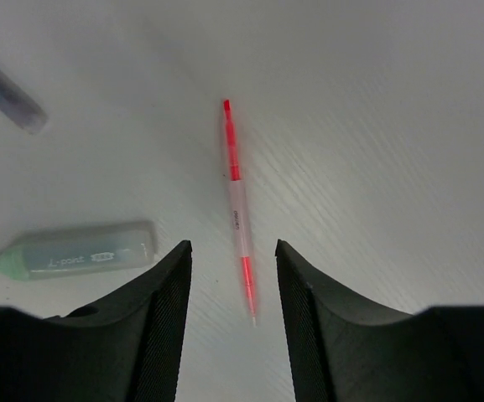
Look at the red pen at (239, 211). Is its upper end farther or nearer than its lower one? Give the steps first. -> Ends: upper (225, 100); lower (254, 324)
Axis, lower to upper (right, down, forward): [-0.12, -0.96, -0.26]
Result: nearer
